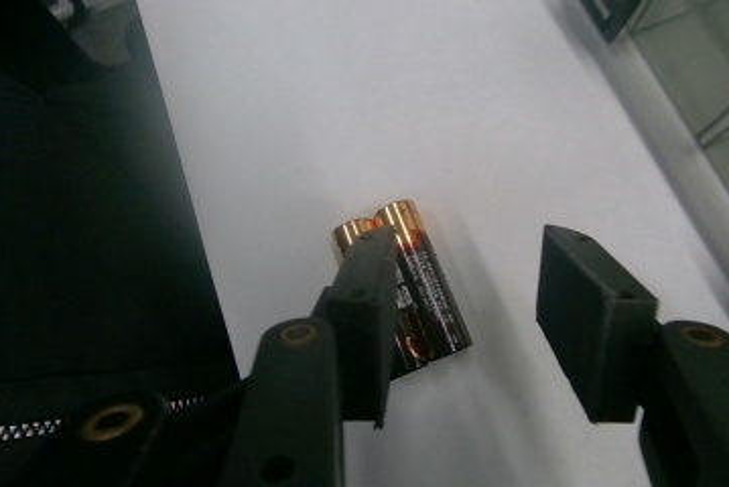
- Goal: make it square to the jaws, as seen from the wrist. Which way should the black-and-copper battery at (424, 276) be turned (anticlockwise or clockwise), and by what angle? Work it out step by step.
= Ends: upper (397, 201); lower (451, 353)
Axis, lower to upper (right, down, forward): [-0.29, -0.91, 0.30]
Fingers: [0.13, -0.31, 0.94]
Result: Turn it 23° clockwise.
